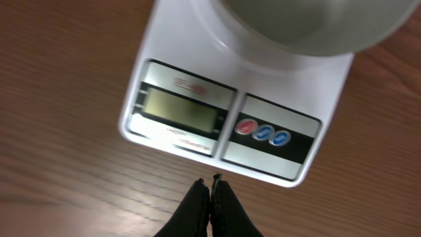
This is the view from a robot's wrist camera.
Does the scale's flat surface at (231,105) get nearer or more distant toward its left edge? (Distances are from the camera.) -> Nearer.
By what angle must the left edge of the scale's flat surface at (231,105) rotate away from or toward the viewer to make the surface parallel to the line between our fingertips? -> Turn it away from the viewer by 6°.
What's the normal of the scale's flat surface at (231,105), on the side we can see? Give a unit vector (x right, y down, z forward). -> x=0.09, y=0.18, z=-0.98
